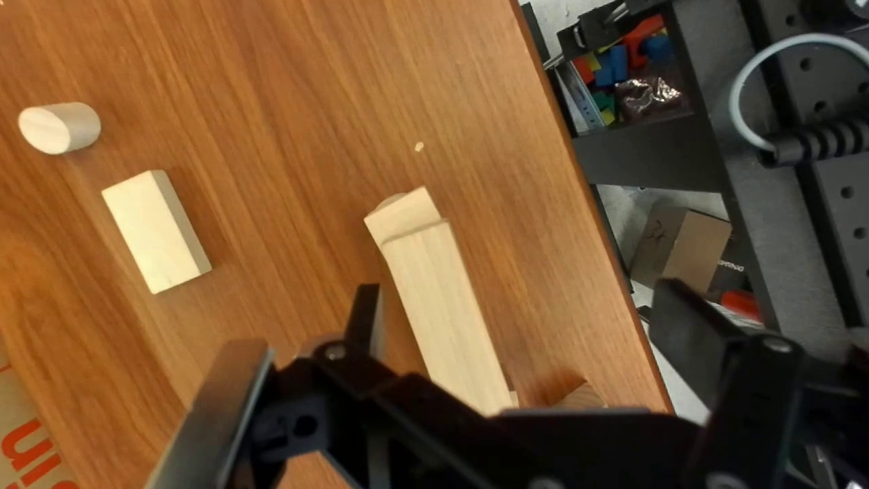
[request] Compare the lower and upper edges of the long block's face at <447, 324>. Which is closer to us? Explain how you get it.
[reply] Normal (right, down, forward): (-0.06, 0.13, -0.99)
Result: upper
